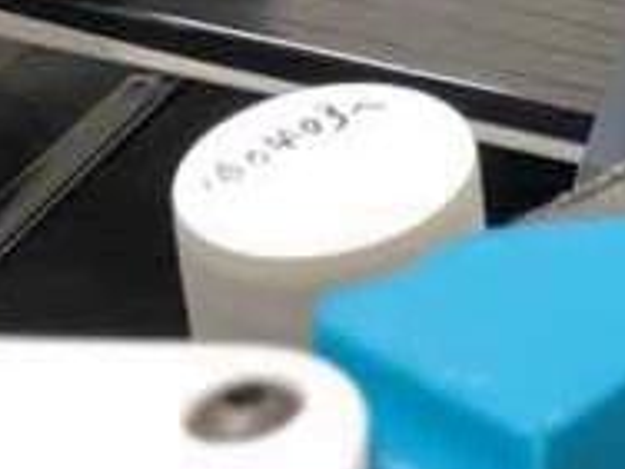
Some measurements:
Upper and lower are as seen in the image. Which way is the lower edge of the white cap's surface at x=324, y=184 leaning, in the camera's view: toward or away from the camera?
Toward the camera
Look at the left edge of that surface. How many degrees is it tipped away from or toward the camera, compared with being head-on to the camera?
7° away from the camera
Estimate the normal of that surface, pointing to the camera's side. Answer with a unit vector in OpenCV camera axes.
(-0.08, -0.76, -0.64)
